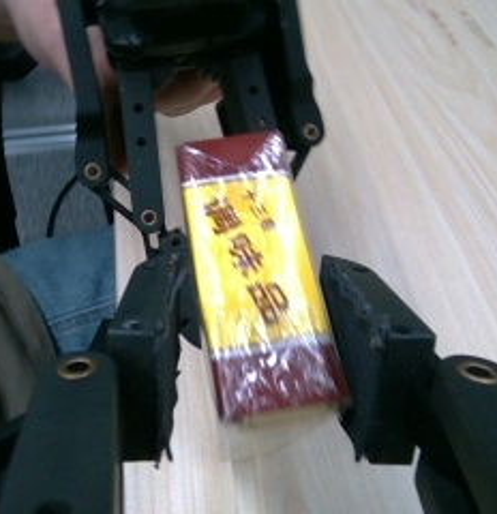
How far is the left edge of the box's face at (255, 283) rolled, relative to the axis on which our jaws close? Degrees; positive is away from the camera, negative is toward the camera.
1
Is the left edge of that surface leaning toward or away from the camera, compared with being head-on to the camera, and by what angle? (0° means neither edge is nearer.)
5 deg toward
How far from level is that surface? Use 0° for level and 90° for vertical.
14 deg
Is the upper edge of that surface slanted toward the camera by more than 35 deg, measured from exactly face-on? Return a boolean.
false
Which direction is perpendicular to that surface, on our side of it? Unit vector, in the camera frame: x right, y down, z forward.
(0.08, -0.34, -0.94)
